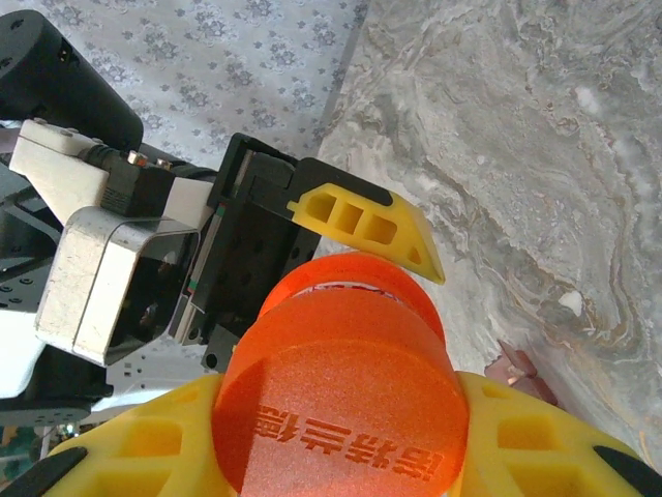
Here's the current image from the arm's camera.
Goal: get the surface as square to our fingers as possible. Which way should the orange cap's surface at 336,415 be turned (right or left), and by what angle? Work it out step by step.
Normal (right, down, forward): (-0.02, 0.29, -0.96)
Fingers: (0.00, -0.43, 0.91)
Result: turn it 1 degree right

